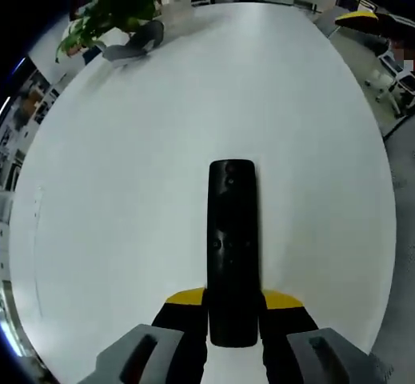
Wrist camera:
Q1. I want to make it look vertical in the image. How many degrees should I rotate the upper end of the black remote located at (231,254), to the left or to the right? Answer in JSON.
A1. {"turn": "none", "degrees": 0}

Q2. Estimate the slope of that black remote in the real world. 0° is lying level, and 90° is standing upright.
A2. 2°

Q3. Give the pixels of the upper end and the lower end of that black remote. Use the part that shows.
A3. (231,160) and (233,346)

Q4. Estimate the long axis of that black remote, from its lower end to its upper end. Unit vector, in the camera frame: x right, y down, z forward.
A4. (0.04, -0.94, 0.34)

